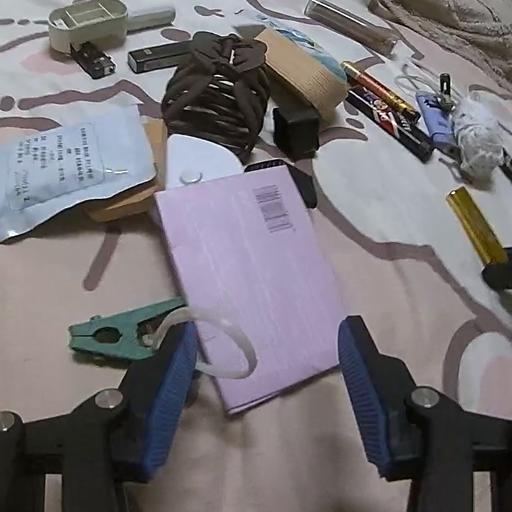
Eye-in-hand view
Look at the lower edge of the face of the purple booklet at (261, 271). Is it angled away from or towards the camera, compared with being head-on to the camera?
towards

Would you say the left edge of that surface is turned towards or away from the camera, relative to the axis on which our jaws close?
towards

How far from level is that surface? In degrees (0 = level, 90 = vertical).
12 degrees

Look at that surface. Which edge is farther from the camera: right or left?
right

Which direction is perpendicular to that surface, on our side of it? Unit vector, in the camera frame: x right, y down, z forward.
(0.26, -0.31, -0.92)

